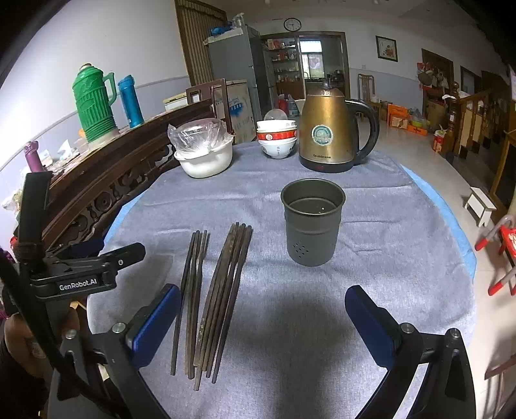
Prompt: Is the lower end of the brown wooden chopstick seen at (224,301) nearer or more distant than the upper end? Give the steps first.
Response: Ends: lower (207,377); upper (243,223)
Axis, upper to lower (right, down, forward): [-0.13, 0.63, -0.76]
Result: nearer

